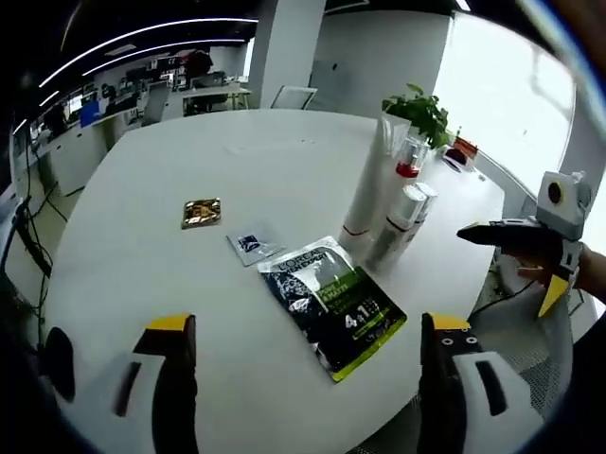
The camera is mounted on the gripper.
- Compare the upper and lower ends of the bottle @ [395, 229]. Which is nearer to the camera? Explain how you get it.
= Ends: lower [373, 270]; upper [415, 186]
Axis, upper to lower (right, down, forward): [-0.15, 0.79, 0.60]
Result: the upper end
